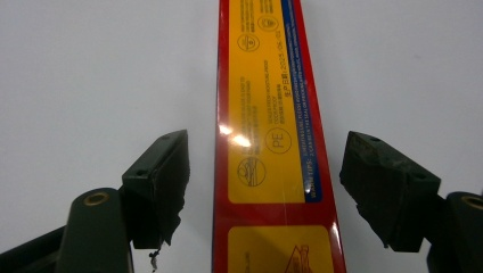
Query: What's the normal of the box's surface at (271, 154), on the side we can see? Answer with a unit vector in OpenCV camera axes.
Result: [0.03, -0.37, -0.93]
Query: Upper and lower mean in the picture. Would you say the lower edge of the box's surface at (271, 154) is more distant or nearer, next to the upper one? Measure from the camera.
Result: nearer
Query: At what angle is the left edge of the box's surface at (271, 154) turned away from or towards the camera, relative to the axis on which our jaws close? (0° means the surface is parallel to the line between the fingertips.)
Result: towards the camera by 1°
